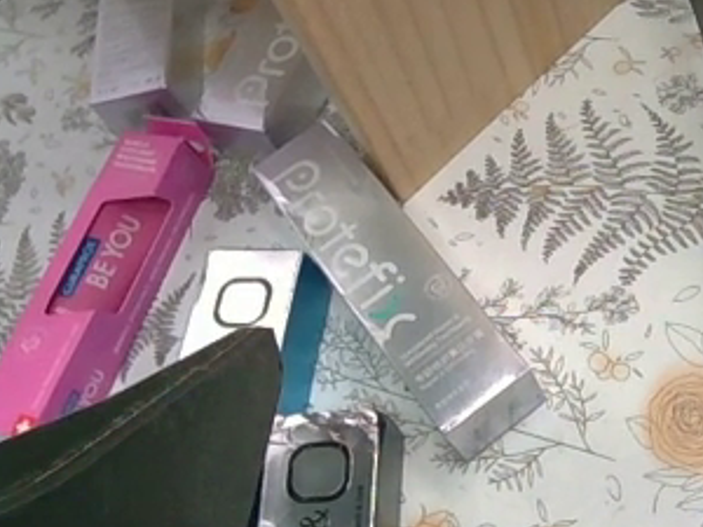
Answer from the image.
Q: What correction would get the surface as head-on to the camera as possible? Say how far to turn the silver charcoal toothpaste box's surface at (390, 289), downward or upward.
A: turn it 27° downward
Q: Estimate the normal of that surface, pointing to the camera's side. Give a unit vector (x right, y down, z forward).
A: (-0.34, -0.45, -0.83)
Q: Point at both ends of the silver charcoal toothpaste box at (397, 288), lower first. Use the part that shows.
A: (505, 432) and (288, 141)
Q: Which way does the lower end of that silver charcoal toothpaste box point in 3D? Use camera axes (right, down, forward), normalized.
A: (0.48, 0.67, -0.57)
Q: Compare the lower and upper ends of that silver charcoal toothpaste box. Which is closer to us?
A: the lower end
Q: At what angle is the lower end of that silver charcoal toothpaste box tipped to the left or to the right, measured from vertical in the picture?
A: 37° to the right
